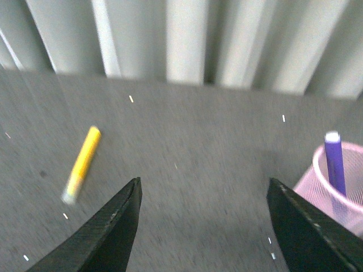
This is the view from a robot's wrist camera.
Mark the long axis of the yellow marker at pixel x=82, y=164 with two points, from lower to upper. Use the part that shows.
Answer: x=66, y=203 and x=97, y=127
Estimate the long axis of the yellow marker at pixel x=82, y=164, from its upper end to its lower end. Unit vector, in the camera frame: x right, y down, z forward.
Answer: (-0.04, 0.73, -0.68)
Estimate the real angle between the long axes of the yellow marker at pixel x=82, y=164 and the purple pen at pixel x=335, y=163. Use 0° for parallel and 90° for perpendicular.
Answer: 55 degrees
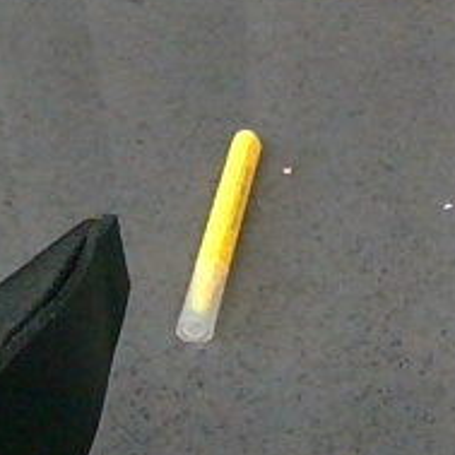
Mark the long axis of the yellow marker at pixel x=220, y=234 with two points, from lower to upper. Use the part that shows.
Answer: x=191, y=342 and x=249, y=131
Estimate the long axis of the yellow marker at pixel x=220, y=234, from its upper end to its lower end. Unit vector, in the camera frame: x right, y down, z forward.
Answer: (-0.18, 0.72, -0.66)
